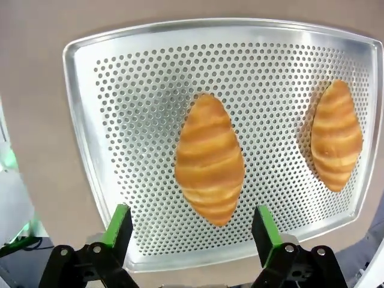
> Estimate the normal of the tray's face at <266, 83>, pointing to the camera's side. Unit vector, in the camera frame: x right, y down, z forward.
x=0.10, y=0.32, z=-0.94
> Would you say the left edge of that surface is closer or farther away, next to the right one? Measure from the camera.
Closer
